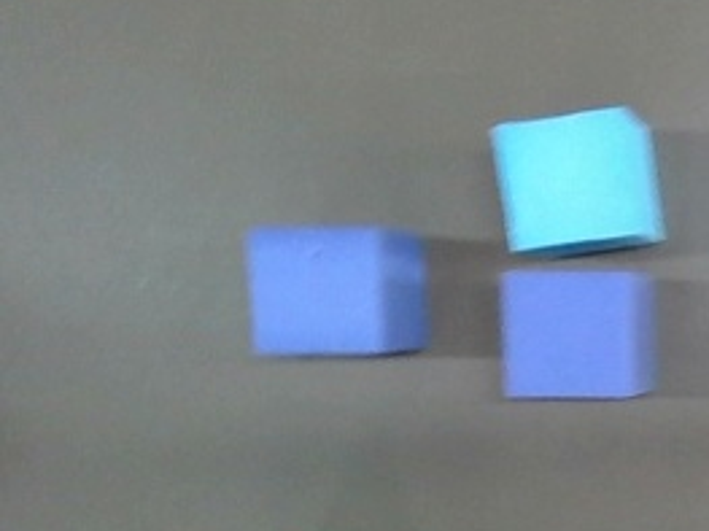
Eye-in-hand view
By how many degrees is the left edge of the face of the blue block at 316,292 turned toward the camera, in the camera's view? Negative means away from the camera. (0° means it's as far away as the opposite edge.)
-27
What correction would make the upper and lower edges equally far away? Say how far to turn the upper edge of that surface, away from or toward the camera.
0 degrees.
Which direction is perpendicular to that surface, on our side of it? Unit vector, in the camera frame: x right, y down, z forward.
x=-0.42, y=-0.03, z=-0.91
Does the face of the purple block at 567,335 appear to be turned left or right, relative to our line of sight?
Left.
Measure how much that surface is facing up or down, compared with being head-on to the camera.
0 degrees.
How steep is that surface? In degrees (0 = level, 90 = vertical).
1 degree.
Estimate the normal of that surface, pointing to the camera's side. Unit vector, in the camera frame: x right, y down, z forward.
x=-0.44, y=-0.05, z=-0.89
